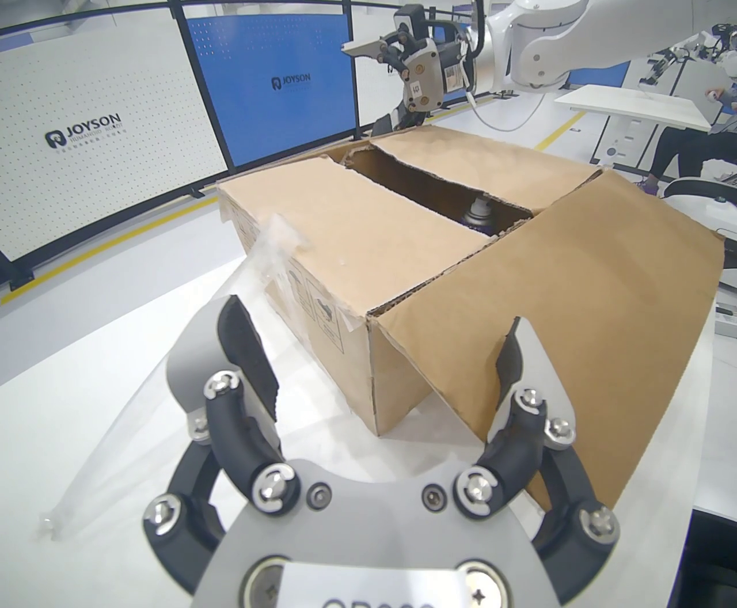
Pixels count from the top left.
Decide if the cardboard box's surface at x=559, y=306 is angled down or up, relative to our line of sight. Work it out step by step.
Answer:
Normal (right, down, forward): [0.08, -0.55, -0.83]
Result: up
